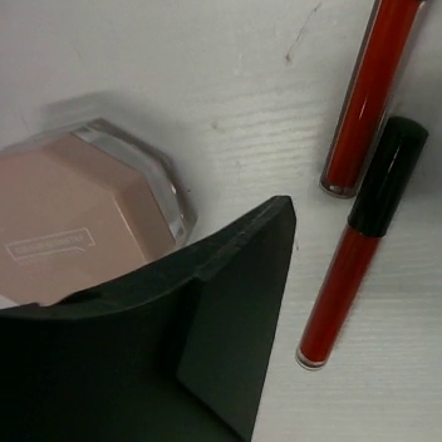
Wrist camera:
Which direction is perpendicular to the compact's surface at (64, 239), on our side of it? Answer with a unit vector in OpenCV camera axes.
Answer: x=-0.41, y=0.49, z=-0.77
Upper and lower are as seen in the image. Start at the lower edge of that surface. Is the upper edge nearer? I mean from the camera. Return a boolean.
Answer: true
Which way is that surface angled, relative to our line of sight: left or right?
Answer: left
